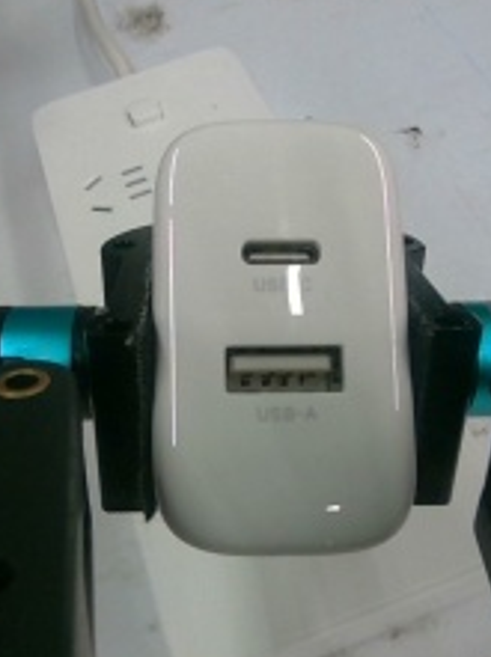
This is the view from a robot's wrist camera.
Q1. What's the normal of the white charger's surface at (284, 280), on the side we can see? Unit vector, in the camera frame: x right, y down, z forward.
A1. [-0.02, -0.24, -0.97]

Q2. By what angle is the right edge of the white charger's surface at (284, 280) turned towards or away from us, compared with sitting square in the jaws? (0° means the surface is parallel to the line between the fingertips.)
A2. 5° towards

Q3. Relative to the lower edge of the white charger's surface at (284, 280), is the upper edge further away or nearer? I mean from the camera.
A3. further away

